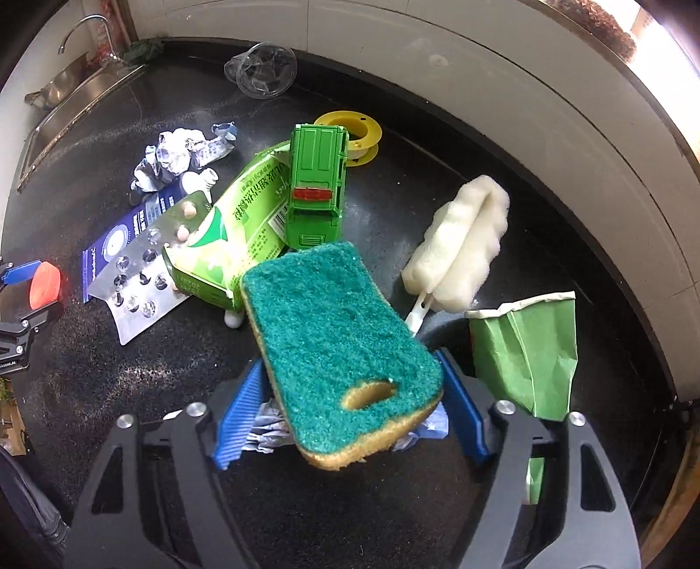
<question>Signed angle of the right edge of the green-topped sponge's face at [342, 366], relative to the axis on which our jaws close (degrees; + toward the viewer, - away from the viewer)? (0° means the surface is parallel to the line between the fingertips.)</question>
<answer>-1</answer>
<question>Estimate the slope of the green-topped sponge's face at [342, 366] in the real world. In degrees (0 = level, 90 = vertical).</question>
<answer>20°</answer>
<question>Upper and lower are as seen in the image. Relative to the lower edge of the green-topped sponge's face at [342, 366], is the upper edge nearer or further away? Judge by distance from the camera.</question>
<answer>Further away</answer>
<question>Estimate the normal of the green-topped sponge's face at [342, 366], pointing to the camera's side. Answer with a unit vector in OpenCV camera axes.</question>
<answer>(0.02, -0.64, -0.77)</answer>
